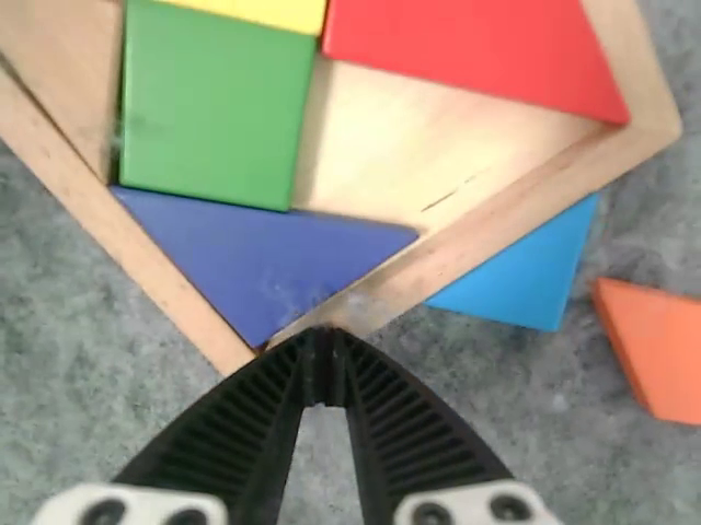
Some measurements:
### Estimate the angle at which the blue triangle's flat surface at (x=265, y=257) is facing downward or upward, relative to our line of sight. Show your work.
Normal (right, down, forward): [0.09, 0.32, -0.94]
Result: down by 18°

